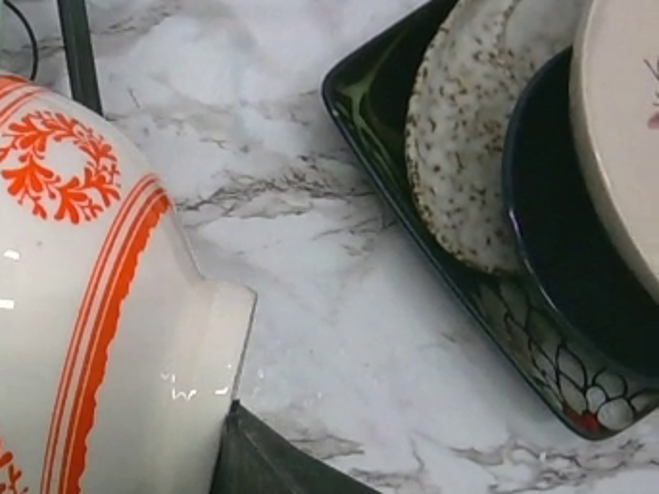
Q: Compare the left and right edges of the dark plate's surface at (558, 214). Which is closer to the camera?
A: the left edge
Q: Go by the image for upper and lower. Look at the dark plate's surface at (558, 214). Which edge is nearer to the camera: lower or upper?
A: the lower edge
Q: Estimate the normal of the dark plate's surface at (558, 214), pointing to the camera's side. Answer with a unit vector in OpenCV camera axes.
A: [0.50, -0.21, -0.84]
